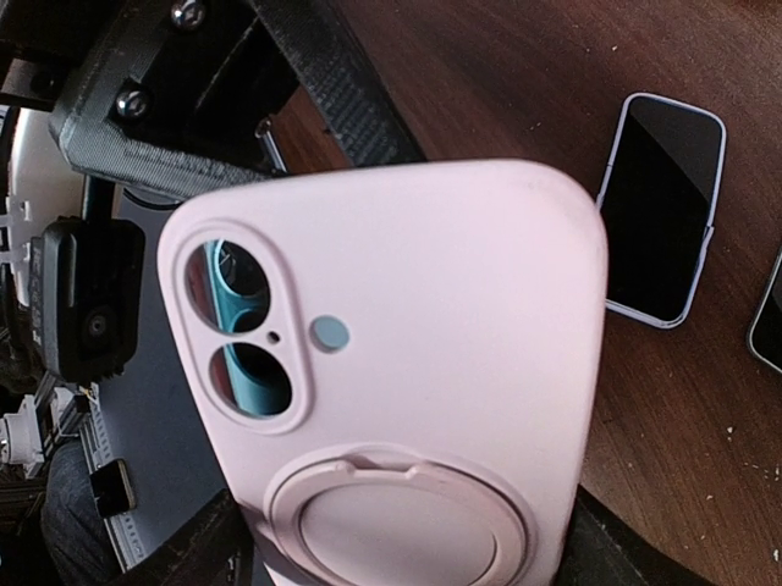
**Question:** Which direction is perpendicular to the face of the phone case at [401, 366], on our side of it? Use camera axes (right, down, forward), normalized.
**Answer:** x=-0.18, y=0.28, z=-0.94

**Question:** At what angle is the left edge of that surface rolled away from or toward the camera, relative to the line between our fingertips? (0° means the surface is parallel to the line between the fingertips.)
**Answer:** Away by 9 degrees

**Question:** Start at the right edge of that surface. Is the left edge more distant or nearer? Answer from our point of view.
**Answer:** More distant

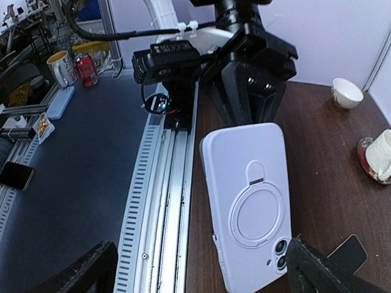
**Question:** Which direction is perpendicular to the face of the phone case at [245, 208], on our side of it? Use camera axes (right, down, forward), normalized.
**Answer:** x=0.36, y=-0.05, z=-0.93

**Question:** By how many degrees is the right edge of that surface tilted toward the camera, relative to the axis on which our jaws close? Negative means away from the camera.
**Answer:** -23

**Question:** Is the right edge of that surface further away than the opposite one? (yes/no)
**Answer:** Yes

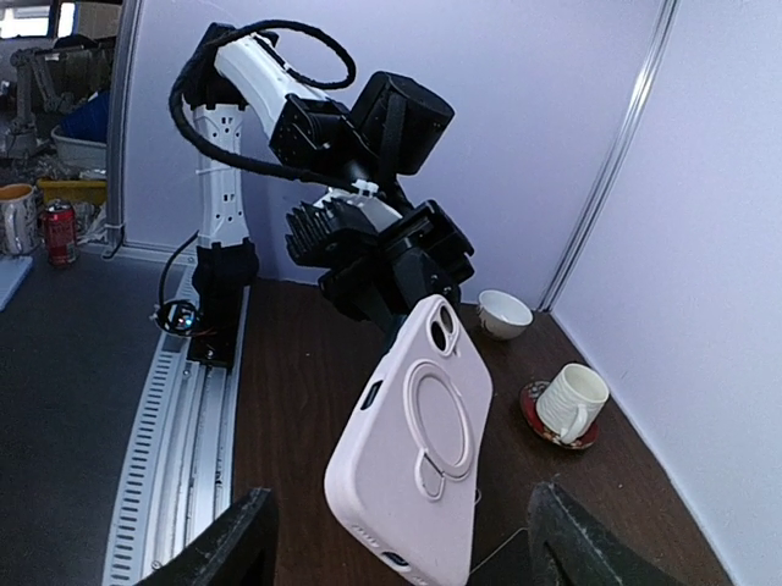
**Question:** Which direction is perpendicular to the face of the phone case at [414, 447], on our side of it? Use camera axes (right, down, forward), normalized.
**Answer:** x=0.78, y=-0.44, z=-0.44

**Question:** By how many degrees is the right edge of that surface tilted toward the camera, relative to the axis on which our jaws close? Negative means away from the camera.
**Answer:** -53

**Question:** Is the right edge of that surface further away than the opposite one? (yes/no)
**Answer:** Yes

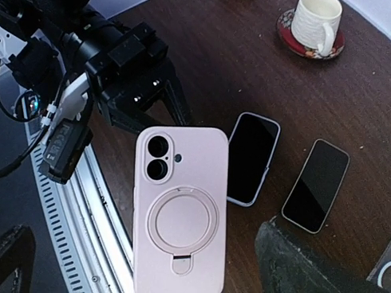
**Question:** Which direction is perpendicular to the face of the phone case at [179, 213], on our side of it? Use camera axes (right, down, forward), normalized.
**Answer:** x=0.27, y=-0.05, z=-0.96

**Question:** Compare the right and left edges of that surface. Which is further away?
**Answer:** Right

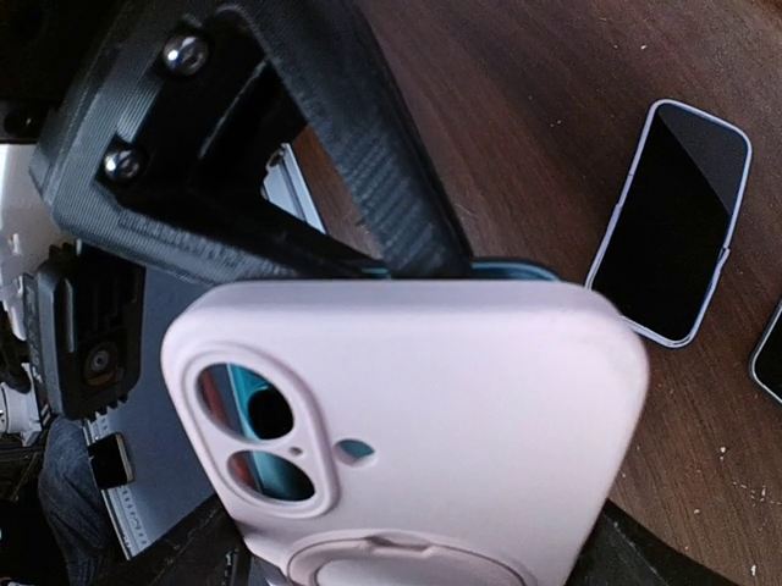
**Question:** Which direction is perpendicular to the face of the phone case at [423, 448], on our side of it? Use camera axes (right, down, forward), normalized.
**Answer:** x=-0.16, y=0.39, z=-0.91

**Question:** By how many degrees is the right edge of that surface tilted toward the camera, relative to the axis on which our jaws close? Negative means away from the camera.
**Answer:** 8

